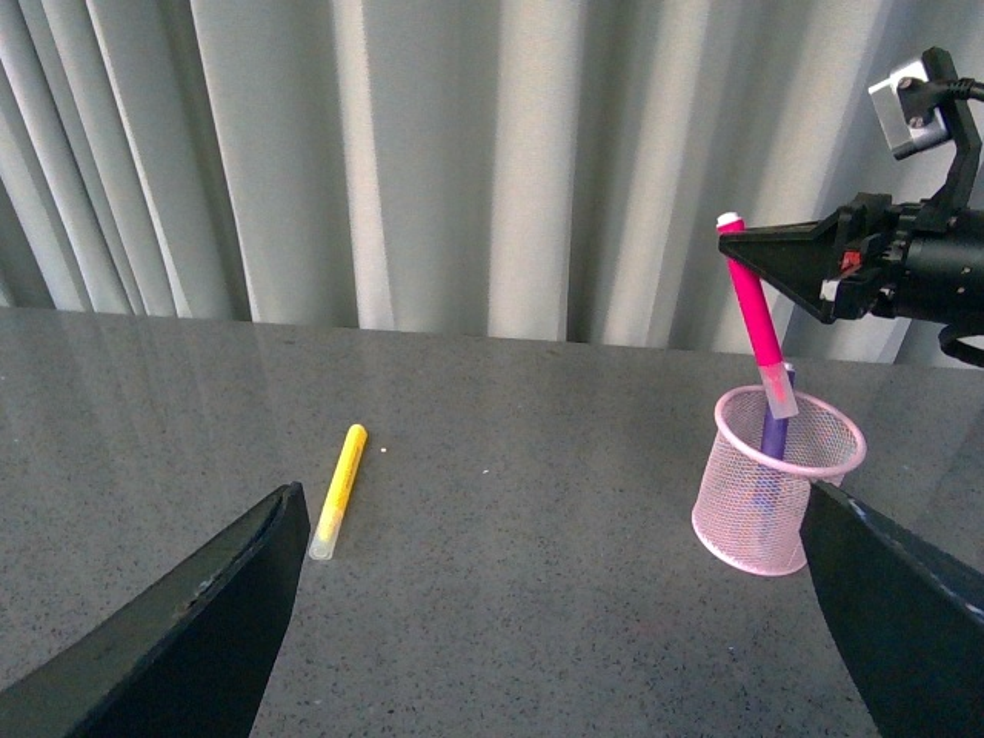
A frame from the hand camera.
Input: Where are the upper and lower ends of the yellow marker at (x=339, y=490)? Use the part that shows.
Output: (x=360, y=425) and (x=318, y=559)
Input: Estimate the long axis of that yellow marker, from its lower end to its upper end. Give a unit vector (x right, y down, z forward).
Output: [0.02, -0.55, 0.84]
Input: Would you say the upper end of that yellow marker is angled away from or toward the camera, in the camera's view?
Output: Away from the camera
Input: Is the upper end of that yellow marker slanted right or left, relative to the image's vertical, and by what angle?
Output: Right by 18°
